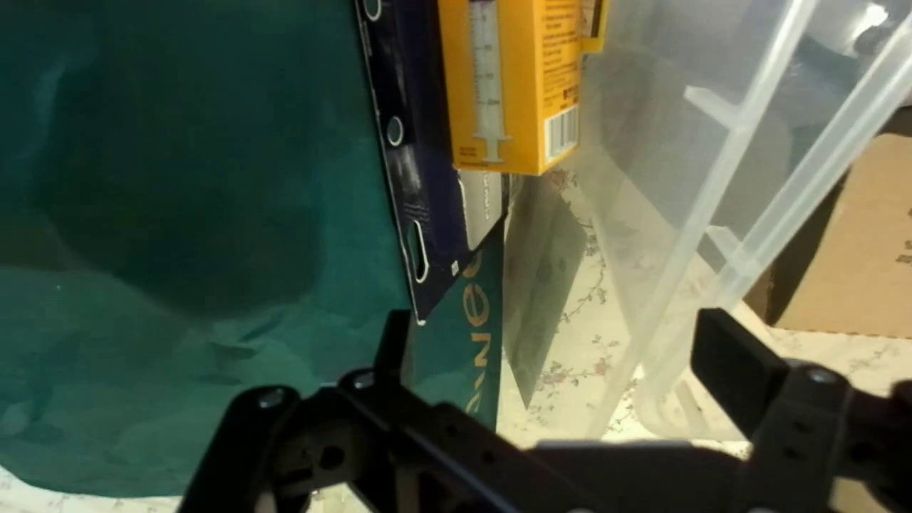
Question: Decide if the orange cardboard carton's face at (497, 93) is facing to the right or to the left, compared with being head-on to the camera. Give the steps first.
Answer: Normal (right, down, forward): (-0.50, 0.39, -0.77)
Result: Left

